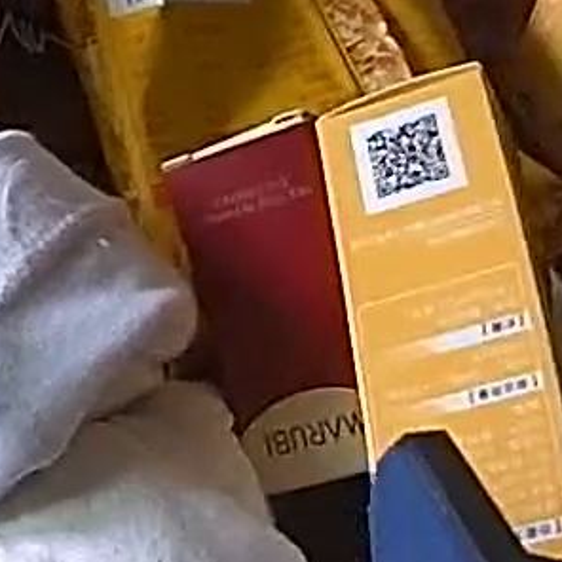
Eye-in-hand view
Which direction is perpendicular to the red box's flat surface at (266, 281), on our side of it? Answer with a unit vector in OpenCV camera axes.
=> (-0.19, 0.05, -0.98)
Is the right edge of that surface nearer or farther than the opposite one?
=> nearer
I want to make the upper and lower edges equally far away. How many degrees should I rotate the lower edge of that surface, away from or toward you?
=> turn it 3° toward me
